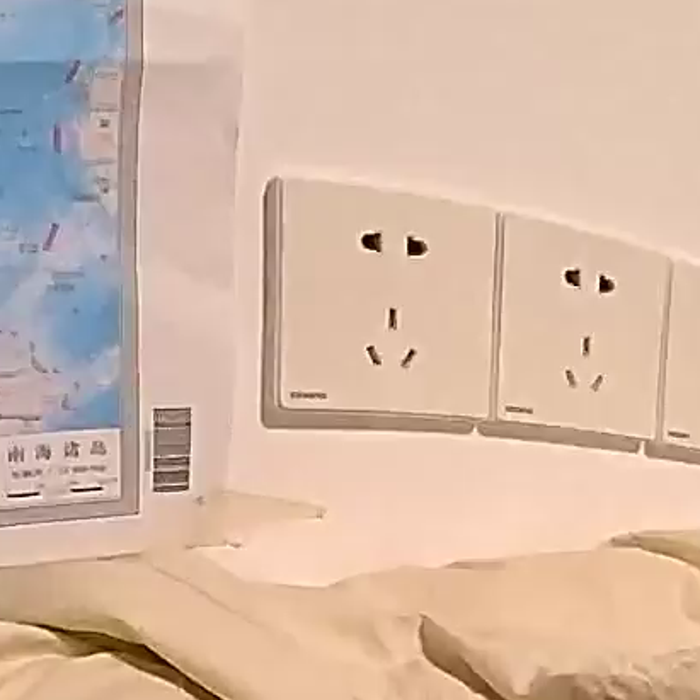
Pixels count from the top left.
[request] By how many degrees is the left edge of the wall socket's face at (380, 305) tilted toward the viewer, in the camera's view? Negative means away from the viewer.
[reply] 31
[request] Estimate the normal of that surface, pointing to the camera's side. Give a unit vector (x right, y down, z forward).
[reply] (0.49, 0.00, -0.87)
